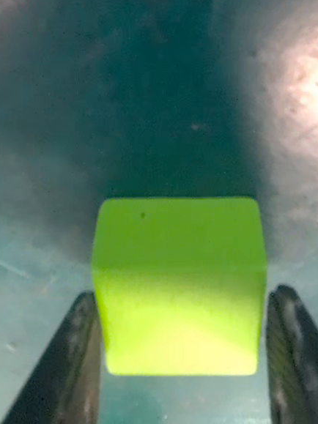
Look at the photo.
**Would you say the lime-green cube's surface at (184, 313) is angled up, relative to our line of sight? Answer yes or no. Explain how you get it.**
Normal (right, down, forward): [-0.05, 0.70, -0.71]
Result: no

